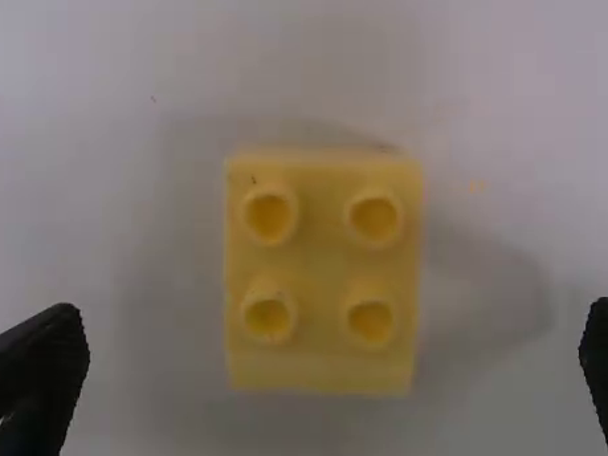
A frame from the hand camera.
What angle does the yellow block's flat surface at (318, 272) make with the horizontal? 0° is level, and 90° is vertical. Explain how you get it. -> Normal (right, down, forward): [-0.08, 0.27, -0.96]
Up: [-0.07, 0.28, -0.96]
Result: 1°
